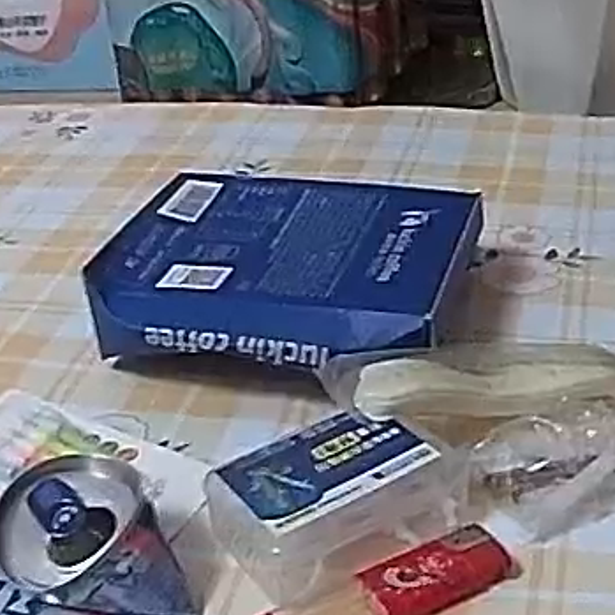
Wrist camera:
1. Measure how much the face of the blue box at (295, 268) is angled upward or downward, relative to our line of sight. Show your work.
Normal (right, down, forward): x=-0.11, y=-0.85, z=-0.52
Result: 61° up
